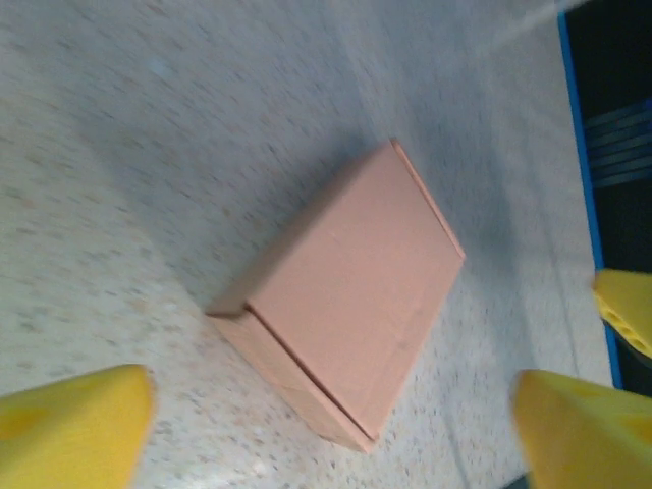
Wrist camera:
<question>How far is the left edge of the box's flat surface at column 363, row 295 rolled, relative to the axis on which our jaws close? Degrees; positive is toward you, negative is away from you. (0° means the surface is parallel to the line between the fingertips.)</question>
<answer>41</answer>
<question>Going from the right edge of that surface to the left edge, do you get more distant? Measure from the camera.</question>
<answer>No.</answer>
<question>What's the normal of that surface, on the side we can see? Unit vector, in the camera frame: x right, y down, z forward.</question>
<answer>(0.64, -0.15, -0.75)</answer>
